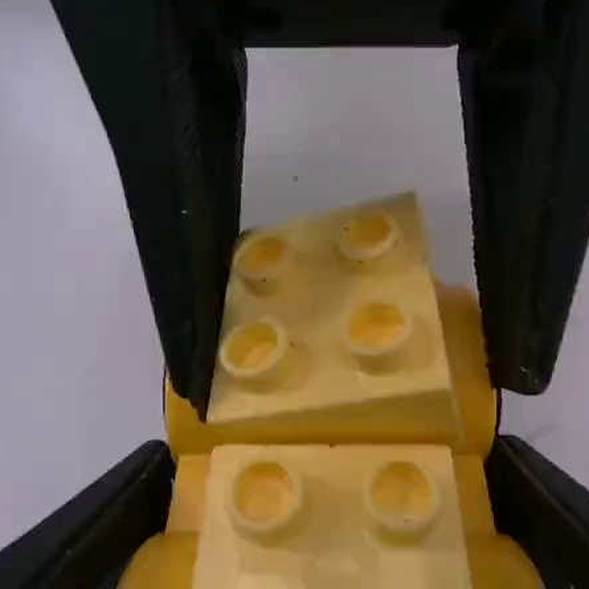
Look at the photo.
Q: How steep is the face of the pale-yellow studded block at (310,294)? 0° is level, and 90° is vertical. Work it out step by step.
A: Normal (right, down, forward): [-0.26, -0.47, -0.85]
Up: [-0.05, -0.63, -0.77]
Result: 16 degrees
